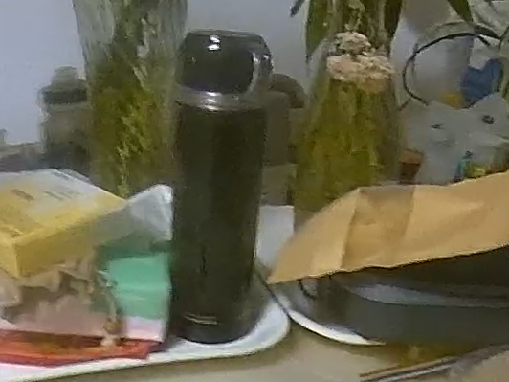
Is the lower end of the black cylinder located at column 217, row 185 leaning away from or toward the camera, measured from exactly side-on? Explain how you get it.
Ends: lower column 206, row 343; upper column 226, row 31
Axis, upper to lower (right, down, forward): x=-0.10, y=0.94, z=0.34
Result: away

